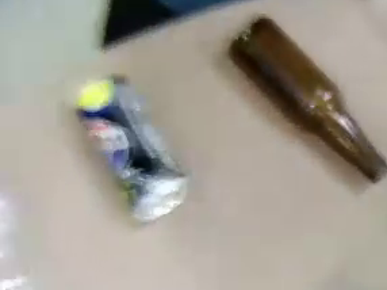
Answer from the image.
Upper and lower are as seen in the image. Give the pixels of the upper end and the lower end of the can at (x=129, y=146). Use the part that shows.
(x=92, y=79) and (x=170, y=211)
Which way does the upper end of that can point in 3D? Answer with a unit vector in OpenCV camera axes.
(-0.53, -0.79, 0.31)
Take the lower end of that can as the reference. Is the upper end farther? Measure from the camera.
yes
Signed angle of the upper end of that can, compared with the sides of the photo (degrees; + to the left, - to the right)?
30
